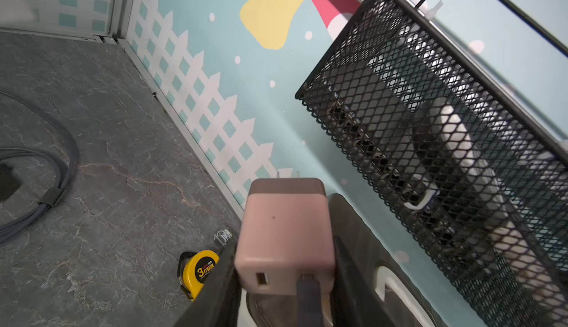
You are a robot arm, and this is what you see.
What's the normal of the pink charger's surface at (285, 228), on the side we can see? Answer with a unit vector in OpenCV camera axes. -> [-0.07, -0.72, -0.69]
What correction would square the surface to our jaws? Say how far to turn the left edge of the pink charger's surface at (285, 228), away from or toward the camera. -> Turn it 5° toward the camera
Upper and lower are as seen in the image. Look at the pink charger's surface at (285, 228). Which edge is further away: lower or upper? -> Upper
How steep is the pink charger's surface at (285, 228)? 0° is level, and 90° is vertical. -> 42°
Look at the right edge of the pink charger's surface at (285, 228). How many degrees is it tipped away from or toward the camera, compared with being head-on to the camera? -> 4° toward
